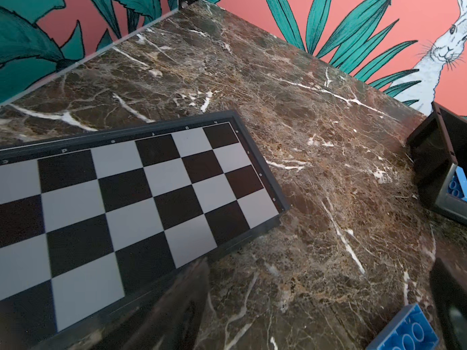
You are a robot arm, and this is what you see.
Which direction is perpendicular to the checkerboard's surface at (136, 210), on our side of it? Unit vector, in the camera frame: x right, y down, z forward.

(0.13, -0.53, -0.83)

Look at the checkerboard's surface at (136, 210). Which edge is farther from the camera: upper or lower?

The upper edge.

